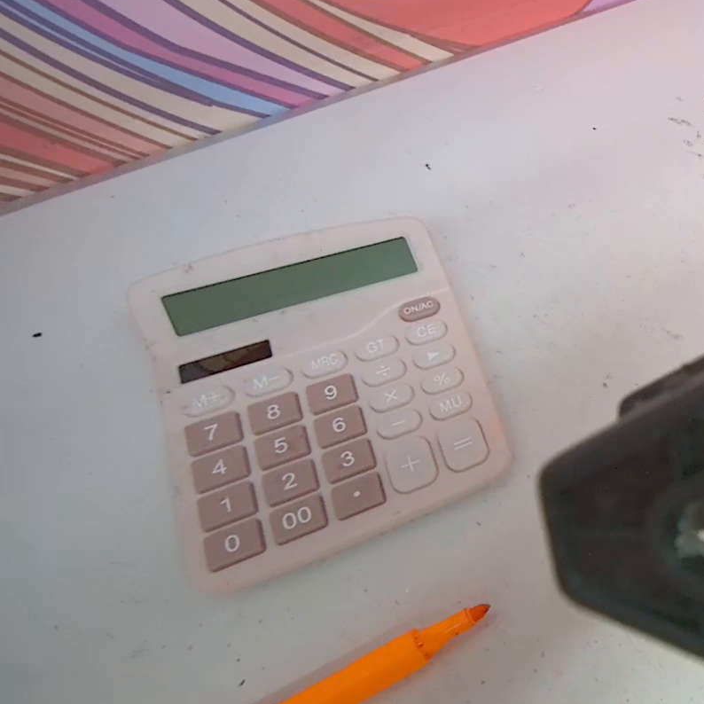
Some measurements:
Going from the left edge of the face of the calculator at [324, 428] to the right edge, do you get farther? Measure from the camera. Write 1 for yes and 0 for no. 0
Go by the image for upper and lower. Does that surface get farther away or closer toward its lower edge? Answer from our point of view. closer
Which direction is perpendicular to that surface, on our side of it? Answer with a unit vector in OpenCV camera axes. (-0.37, -0.48, -0.80)
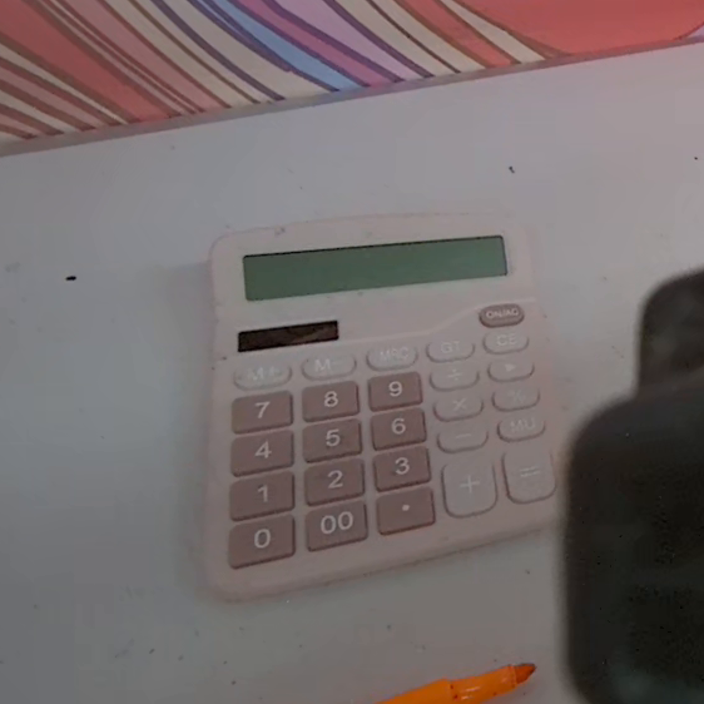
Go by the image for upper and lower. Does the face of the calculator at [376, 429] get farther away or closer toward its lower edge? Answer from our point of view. closer
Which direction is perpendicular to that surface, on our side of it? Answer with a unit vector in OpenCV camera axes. (-0.12, -0.59, -0.80)
